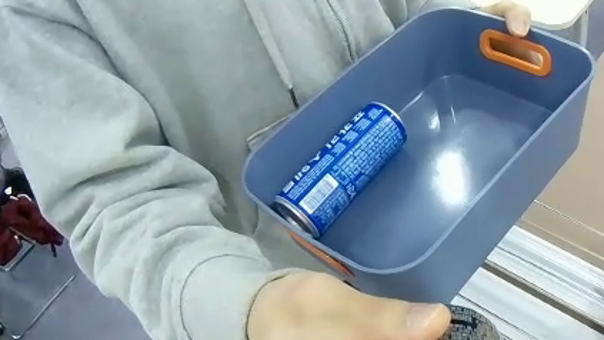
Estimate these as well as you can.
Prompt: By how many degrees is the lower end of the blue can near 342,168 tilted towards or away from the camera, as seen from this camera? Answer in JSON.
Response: {"direction": "towards", "degrees": 23}

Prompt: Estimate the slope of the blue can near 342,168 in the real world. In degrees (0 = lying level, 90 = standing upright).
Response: 2 deg.

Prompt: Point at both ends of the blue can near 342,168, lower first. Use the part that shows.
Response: 291,226 and 394,112

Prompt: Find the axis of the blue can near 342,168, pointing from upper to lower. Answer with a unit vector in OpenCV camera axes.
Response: [-0.64, 0.69, -0.33]

